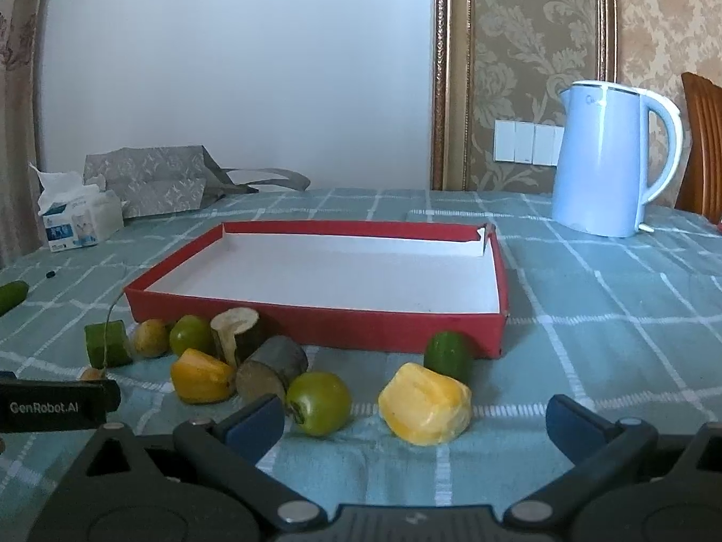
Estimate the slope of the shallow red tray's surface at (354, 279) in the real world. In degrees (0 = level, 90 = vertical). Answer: 1 deg.
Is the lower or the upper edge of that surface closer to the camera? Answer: The lower edge.
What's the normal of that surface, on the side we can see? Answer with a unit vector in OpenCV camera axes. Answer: [-0.04, -0.91, -0.42]
